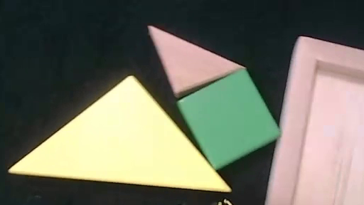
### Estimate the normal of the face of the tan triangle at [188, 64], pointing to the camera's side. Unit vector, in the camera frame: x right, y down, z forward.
x=-0.07, y=-0.41, z=-0.91

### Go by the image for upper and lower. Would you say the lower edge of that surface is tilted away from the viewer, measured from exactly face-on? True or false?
False.

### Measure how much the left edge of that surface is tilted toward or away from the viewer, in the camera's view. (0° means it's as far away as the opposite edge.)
Away by 3°.

